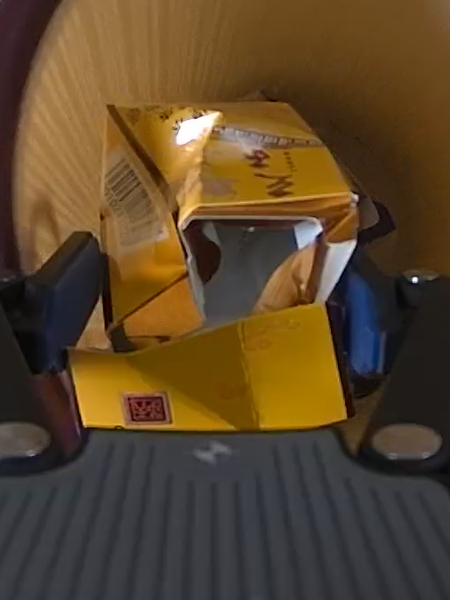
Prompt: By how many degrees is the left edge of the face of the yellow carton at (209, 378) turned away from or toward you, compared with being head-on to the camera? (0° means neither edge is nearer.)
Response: 7 degrees away from me

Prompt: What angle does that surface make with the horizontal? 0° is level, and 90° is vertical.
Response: 14 degrees

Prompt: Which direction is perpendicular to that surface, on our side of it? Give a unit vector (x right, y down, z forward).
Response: (-0.11, -0.14, -0.98)

